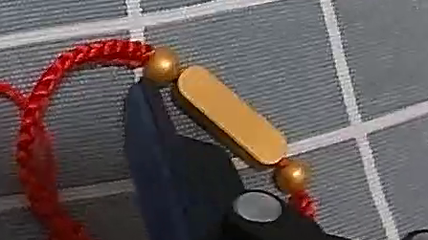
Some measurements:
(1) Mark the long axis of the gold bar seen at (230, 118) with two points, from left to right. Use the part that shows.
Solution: (178, 74) and (281, 161)
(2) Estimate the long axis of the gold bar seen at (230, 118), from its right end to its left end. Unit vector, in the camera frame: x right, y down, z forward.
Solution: x=-0.76, y=-0.64, z=-0.09
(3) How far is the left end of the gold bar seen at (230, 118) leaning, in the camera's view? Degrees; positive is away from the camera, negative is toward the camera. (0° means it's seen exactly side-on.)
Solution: -6
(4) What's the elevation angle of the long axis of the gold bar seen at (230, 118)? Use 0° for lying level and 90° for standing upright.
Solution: 1°
